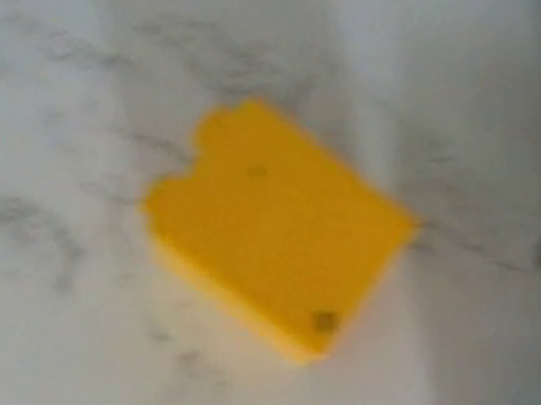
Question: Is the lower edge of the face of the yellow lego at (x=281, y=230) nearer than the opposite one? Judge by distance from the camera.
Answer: Yes.

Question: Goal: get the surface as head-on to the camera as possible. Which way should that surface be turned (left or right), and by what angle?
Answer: Turn it left by 5°.

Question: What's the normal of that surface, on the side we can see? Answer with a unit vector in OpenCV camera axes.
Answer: [0.08, -0.25, -0.97]

